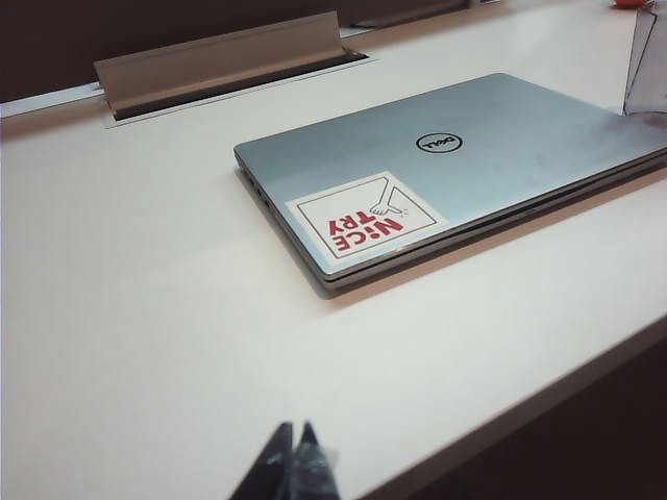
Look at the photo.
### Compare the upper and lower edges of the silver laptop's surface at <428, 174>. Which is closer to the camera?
the lower edge

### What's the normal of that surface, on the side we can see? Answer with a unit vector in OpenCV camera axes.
[-0.10, -0.79, -0.61]

